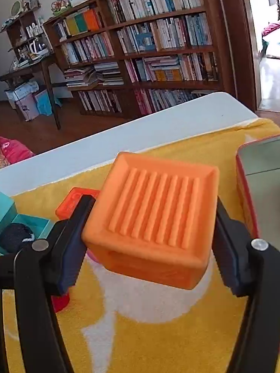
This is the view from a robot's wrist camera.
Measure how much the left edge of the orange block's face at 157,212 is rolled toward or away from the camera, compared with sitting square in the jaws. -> Away by 5°.
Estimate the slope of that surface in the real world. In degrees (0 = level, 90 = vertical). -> 15°.
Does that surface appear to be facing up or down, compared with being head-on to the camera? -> Up.
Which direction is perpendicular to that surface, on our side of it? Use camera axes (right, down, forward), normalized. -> x=-0.12, y=-0.60, z=-0.79
